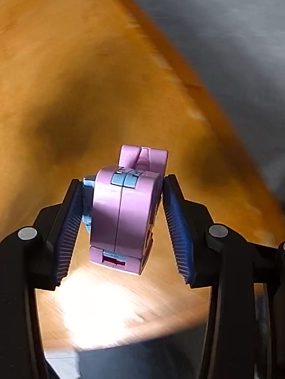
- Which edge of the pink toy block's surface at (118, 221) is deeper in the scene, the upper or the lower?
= lower
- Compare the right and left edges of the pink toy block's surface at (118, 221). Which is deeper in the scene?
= left
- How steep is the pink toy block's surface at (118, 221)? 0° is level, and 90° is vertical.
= 31 deg
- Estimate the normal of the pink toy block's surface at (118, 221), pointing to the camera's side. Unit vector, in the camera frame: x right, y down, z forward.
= x=-0.20, y=0.39, z=-0.90
